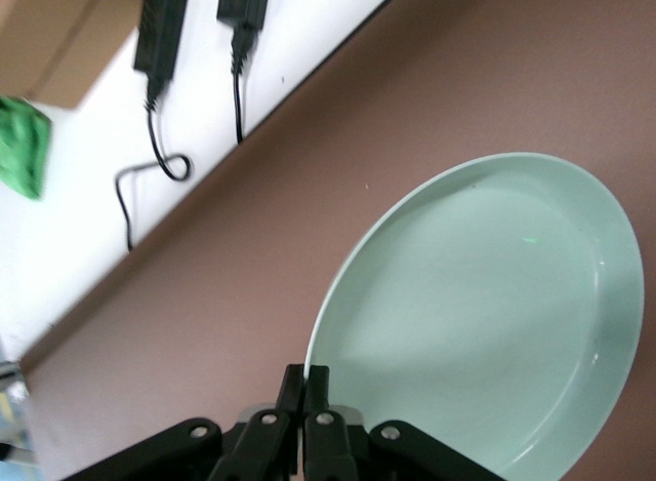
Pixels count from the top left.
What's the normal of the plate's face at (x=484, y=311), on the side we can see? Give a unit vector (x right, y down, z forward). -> (0.24, 0.21, -0.95)
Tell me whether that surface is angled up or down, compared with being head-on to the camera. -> Down.
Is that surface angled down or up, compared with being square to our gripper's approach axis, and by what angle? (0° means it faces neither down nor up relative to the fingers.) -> Down by 8°.
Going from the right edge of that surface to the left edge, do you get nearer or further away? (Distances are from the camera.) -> Nearer.
